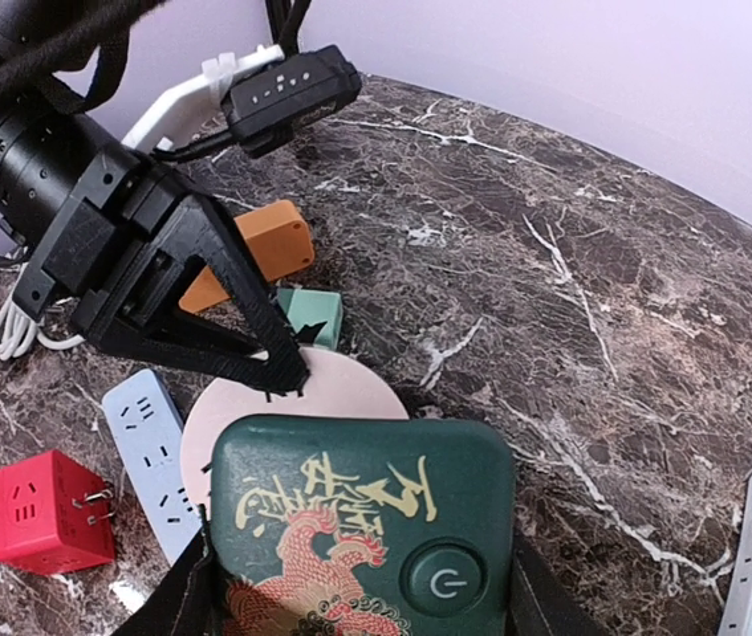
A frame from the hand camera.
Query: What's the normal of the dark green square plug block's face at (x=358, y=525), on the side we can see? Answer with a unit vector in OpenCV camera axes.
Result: [-0.02, -0.27, -0.96]
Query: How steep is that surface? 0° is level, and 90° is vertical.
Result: 21°.
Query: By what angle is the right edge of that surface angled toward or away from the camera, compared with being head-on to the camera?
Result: 3° toward.
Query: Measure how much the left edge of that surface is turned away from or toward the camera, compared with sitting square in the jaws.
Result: 1° away.
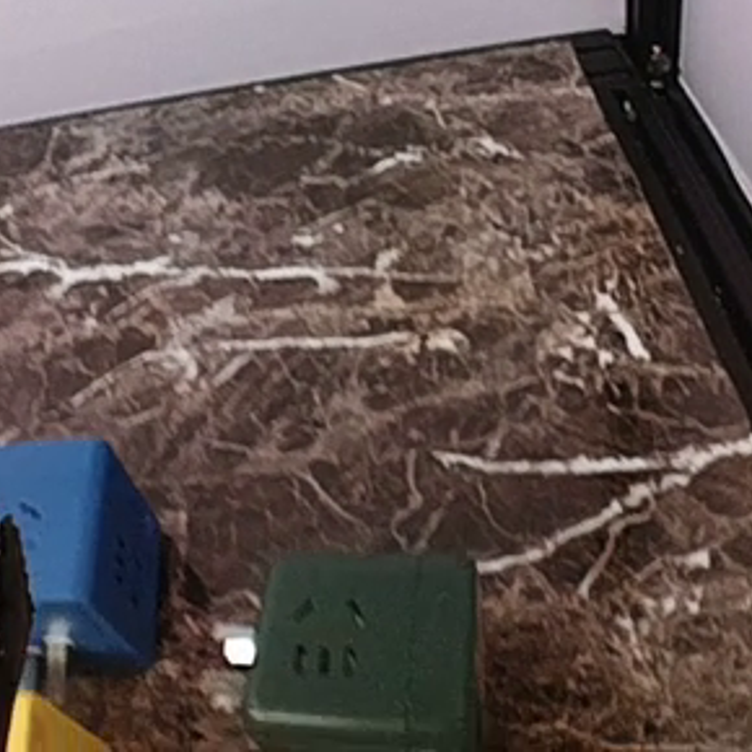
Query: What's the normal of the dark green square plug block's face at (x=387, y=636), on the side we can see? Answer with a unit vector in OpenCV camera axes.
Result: [-0.14, -0.60, -0.79]
